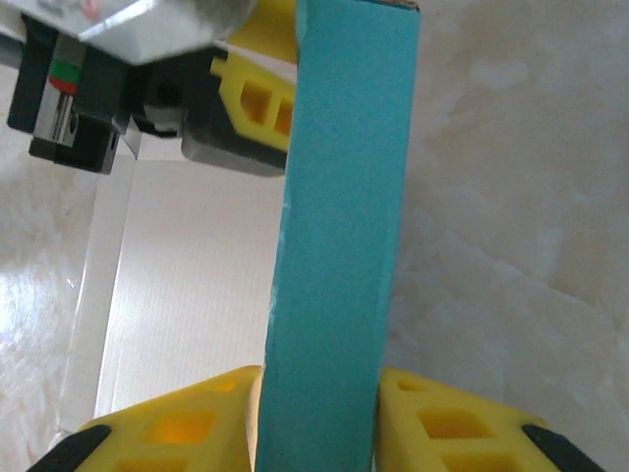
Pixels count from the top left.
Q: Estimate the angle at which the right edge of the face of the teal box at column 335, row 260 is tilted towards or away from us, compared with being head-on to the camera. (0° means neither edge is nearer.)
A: 6 degrees away
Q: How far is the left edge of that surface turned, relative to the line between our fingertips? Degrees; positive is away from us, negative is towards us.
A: -2
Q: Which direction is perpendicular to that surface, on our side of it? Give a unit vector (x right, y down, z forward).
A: [0.04, -0.09, -1.00]
